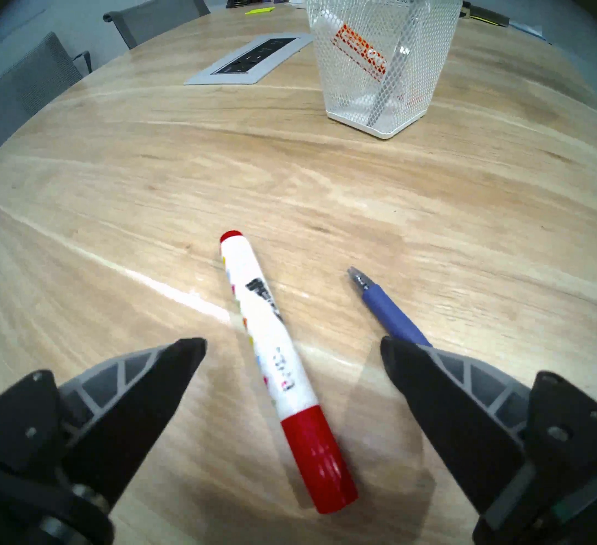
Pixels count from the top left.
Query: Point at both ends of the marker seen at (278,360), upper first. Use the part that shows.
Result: (228,231) and (341,508)
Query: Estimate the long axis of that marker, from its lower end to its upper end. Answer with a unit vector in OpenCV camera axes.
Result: (-0.40, -0.77, 0.49)
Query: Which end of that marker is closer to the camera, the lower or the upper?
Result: the lower end
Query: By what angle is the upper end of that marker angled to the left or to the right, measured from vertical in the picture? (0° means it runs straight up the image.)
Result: to the left by 22 degrees
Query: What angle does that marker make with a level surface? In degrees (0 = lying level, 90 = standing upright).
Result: 2 degrees
